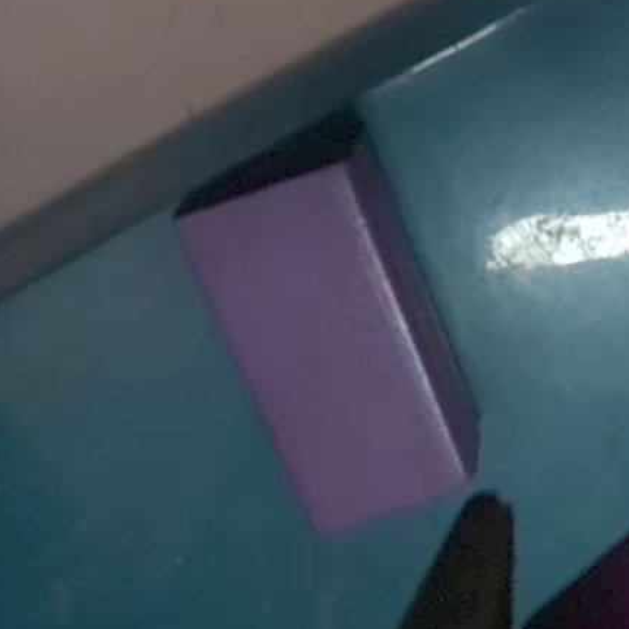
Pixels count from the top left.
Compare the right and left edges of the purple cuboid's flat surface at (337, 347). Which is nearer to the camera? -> right
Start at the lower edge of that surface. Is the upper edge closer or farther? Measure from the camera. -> closer
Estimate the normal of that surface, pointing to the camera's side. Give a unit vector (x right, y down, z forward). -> (-0.18, 0.52, -0.83)
